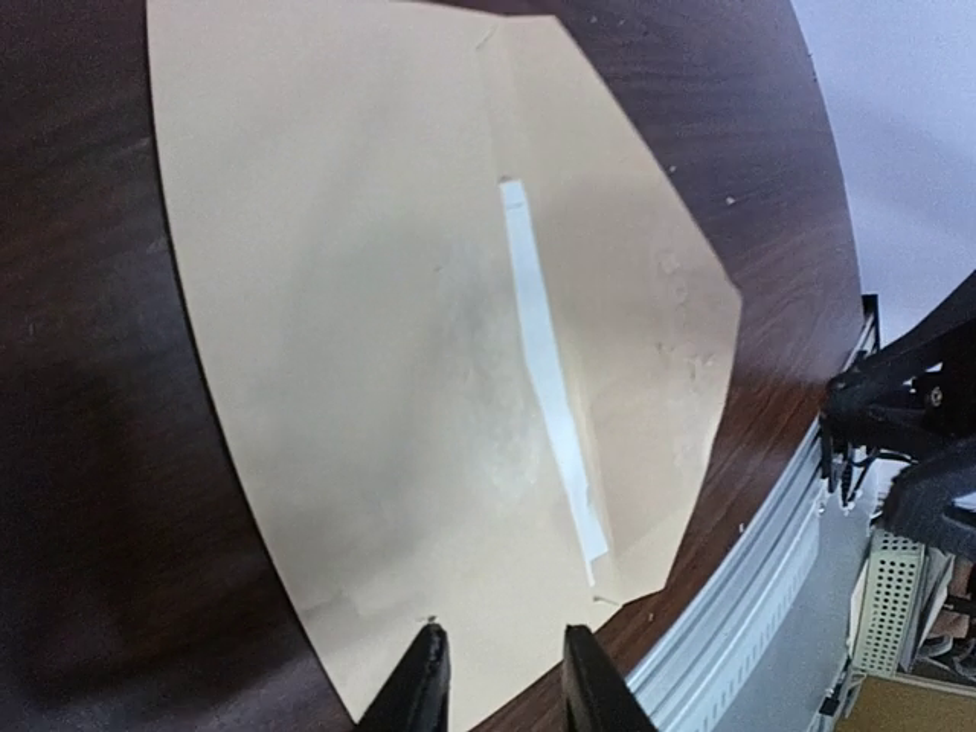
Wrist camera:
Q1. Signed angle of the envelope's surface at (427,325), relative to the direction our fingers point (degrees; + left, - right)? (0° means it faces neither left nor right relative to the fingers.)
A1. -42

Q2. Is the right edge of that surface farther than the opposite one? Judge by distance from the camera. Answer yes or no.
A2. Yes

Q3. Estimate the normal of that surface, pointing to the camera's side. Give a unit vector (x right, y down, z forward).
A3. x=0.61, y=0.00, z=-0.79

